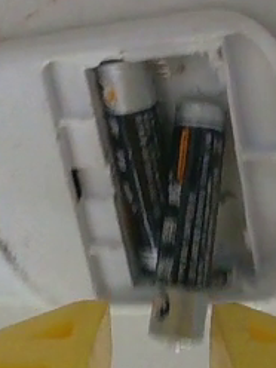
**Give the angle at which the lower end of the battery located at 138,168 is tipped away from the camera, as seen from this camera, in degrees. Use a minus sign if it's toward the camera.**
22

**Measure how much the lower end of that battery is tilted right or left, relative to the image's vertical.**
Right by 4 degrees.

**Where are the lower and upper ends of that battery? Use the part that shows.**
146,280 and 130,59

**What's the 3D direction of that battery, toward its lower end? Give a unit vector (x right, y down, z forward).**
(0.07, 0.92, 0.38)

